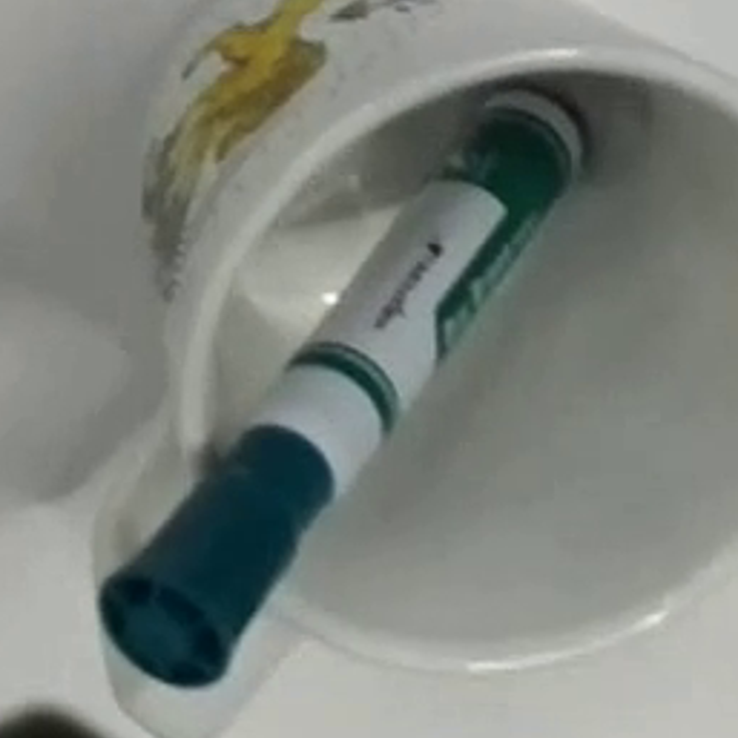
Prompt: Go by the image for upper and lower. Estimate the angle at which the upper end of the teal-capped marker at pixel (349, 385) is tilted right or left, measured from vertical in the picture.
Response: 37 degrees right

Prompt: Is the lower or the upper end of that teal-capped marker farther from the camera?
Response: the upper end

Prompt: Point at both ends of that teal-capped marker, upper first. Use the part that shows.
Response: (561, 101) and (137, 668)

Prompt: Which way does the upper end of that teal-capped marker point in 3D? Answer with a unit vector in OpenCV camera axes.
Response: [0.41, -0.55, 0.73]

